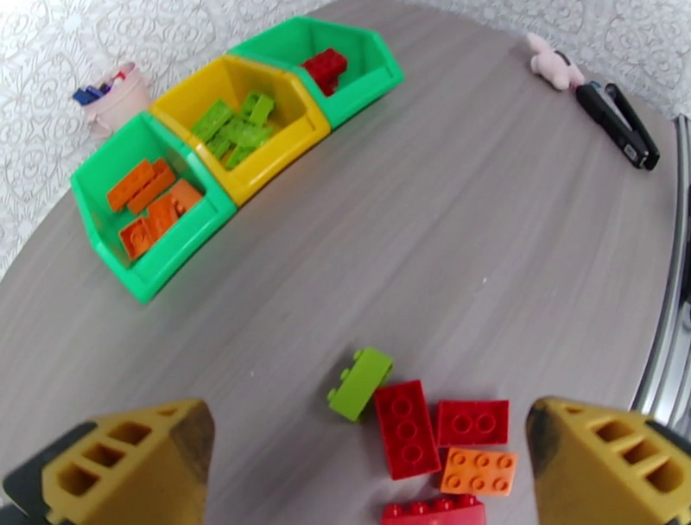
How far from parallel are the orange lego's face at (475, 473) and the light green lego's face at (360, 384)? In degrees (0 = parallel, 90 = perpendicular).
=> 2°.
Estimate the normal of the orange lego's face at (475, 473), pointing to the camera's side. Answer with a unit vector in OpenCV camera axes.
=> x=-0.14, y=-0.47, z=-0.87
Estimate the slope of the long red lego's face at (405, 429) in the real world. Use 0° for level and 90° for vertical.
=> 3°.
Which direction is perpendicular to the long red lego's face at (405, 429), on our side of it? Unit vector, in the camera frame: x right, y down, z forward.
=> x=-0.16, y=-0.48, z=-0.86
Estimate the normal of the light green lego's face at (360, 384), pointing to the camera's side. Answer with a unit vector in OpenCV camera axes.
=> x=-0.11, y=-0.48, z=-0.87
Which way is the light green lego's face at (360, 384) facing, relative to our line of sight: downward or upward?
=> Up.
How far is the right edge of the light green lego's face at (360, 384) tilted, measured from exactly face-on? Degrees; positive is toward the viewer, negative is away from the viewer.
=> 4
